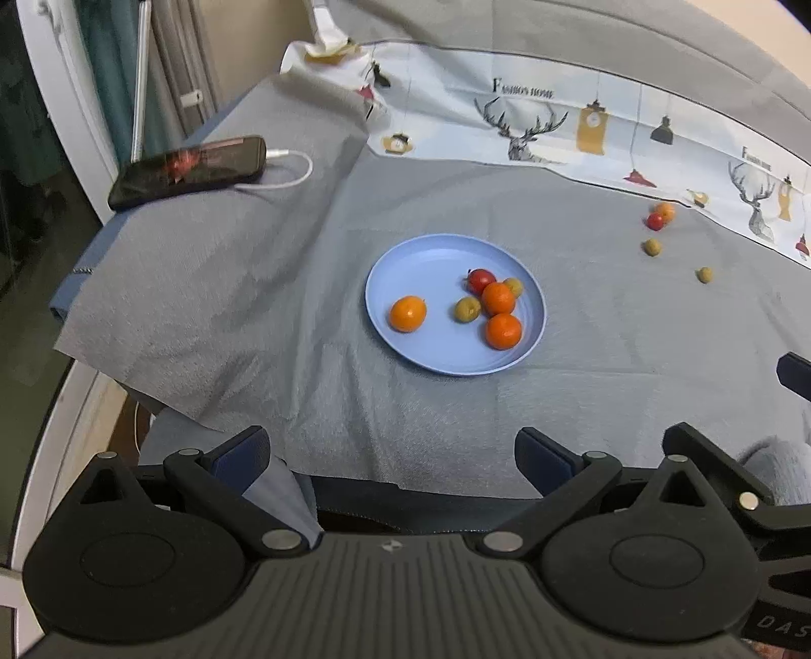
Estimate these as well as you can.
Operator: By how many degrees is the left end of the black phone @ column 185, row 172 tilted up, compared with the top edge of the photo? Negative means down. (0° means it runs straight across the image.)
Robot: -14
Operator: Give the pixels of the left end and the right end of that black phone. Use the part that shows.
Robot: column 107, row 196 and column 267, row 155
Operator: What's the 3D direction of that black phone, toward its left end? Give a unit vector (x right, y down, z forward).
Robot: x=-0.93, y=0.20, z=-0.30
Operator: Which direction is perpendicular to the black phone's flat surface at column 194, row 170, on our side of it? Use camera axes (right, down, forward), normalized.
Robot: x=0.16, y=-0.52, z=-0.84
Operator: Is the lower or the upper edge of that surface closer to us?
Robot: Lower
